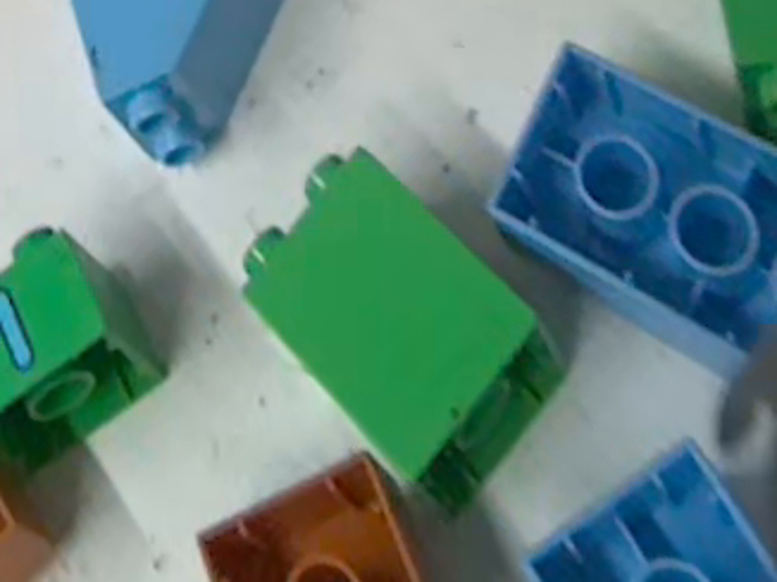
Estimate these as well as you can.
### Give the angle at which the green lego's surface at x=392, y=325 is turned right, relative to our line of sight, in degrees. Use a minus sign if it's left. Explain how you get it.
Normal (right, down, forward): x=-0.21, y=-0.27, z=-0.94
Result: -12

